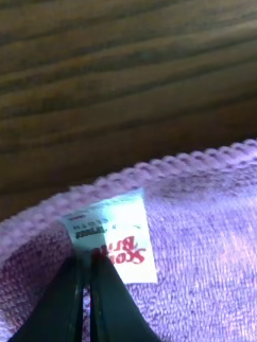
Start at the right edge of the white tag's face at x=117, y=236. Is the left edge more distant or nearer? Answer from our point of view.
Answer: nearer
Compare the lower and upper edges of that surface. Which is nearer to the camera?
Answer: upper
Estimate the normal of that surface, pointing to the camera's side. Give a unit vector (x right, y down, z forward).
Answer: x=0.26, y=0.36, z=-0.90
